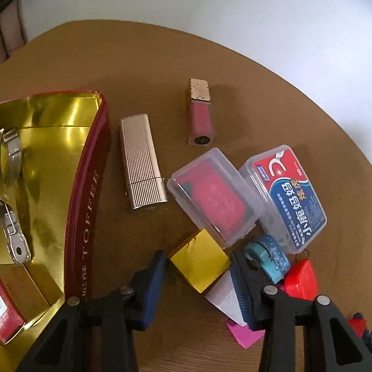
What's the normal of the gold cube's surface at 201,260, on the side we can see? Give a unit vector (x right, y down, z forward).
x=0.09, y=-0.30, z=-0.95
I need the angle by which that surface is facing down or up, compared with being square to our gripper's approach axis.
27 deg up
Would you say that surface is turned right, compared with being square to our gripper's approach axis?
Yes
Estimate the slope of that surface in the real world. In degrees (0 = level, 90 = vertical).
6 deg
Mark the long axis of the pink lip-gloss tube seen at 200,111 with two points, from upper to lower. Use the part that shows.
198,78 and 202,145
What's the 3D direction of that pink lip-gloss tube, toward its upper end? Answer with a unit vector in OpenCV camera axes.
x=-0.02, y=-0.96, z=0.29
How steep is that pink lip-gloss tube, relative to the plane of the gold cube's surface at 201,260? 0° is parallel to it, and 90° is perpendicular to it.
0 deg
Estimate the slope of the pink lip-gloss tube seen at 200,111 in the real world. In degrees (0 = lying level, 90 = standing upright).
3 deg
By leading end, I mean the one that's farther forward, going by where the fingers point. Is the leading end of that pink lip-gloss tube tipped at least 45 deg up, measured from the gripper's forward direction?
Yes
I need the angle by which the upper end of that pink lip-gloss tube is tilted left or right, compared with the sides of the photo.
3 deg left
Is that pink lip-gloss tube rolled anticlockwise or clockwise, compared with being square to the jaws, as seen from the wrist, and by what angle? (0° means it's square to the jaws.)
3 deg anticlockwise
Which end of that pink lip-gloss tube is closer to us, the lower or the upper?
The lower end
